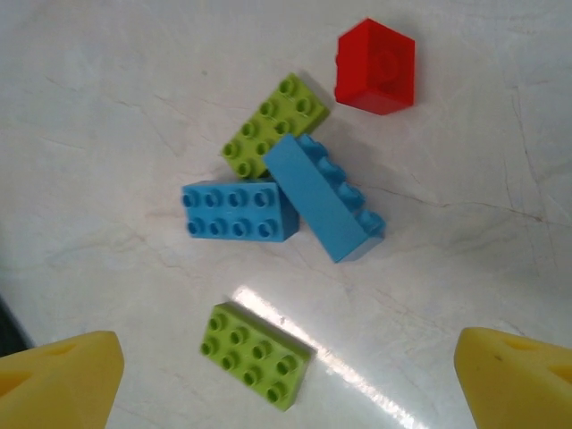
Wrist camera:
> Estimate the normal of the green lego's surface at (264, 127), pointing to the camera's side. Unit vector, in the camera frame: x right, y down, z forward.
[-0.46, -0.09, -0.89]
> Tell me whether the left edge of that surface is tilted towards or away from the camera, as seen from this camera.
Away from the camera.
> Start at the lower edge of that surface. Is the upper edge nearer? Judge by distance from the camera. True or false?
False.
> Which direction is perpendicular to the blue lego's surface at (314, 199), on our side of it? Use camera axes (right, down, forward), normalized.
[-0.45, -0.08, -0.89]
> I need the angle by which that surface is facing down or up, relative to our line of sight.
7° up.
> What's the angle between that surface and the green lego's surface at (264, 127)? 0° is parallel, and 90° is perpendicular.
1°.
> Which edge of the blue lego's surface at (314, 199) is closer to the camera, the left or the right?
The right edge.
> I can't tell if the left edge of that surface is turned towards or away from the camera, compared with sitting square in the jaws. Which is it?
Away from the camera.
